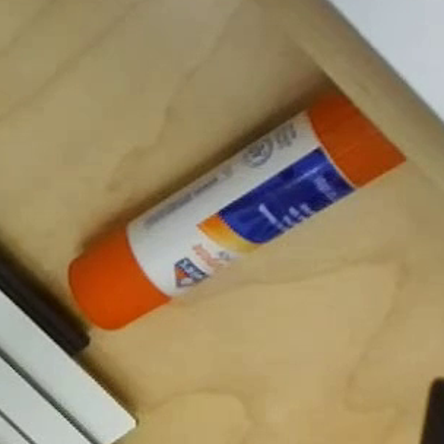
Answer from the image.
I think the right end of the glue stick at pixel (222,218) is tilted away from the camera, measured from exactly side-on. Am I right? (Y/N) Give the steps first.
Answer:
Ends: right (378,121); left (78,307)
Axis, left to right (right, down, forward): x=0.79, y=-0.50, z=-0.36
Result: N
